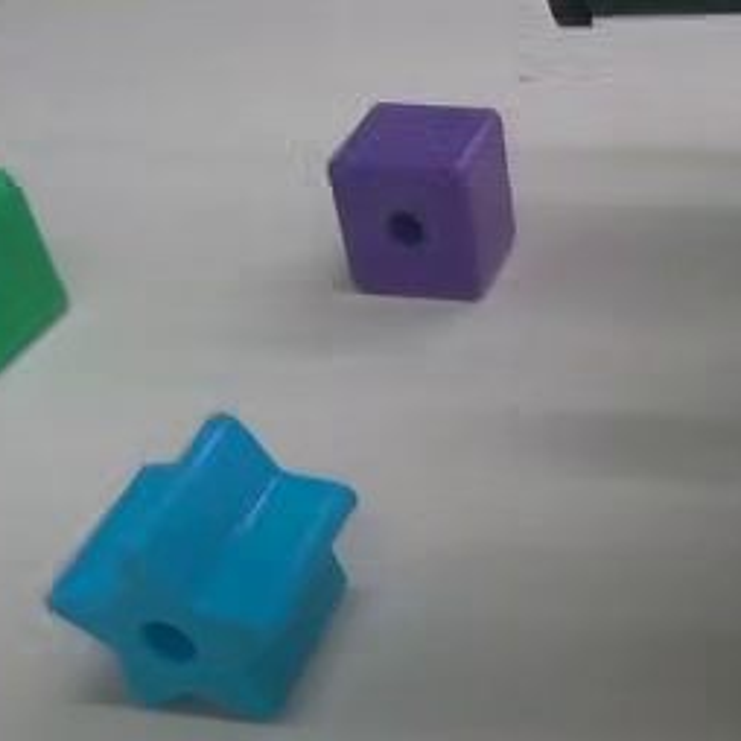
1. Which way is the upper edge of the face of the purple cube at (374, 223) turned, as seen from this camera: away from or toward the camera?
Toward the camera.
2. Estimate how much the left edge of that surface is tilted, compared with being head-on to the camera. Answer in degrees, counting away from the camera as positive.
20
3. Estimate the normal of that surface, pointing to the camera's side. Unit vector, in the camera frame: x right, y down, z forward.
x=-0.30, y=0.57, z=-0.76
